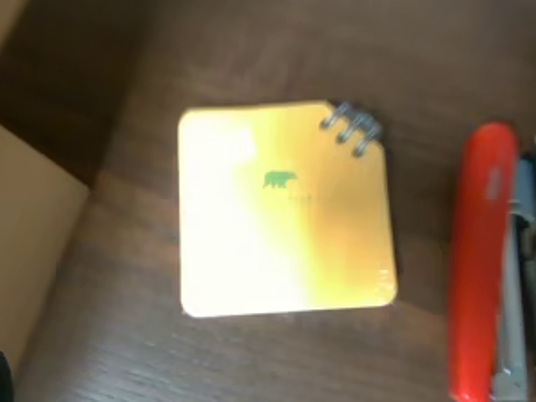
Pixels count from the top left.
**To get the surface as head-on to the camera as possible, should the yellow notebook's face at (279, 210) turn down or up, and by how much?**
turn it down by 9°

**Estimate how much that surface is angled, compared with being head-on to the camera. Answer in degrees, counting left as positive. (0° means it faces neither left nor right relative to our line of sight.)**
2

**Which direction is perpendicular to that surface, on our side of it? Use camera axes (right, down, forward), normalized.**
(-0.06, -0.18, -0.98)

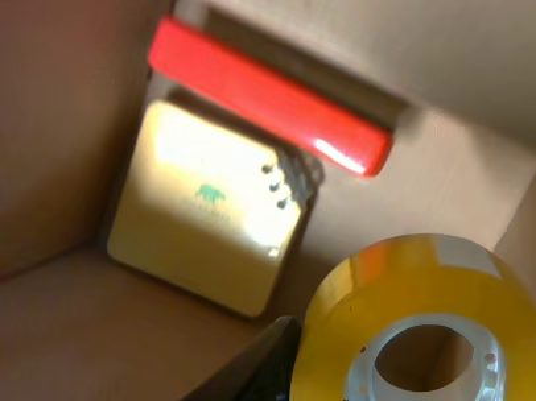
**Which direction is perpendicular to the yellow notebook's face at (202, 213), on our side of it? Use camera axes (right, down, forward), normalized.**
(-0.35, 0.22, -0.91)

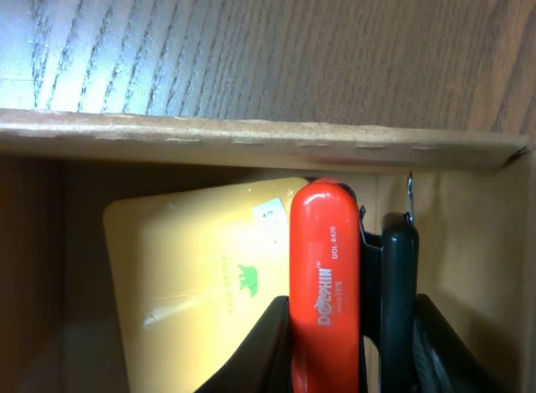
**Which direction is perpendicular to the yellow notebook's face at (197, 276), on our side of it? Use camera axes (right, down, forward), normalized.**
(-0.07, 0.03, -1.00)

